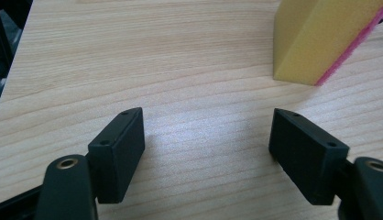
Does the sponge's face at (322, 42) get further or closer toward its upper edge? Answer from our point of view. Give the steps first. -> Normal (right, down, forward): [-0.24, 0.83, -0.50]
Result: closer
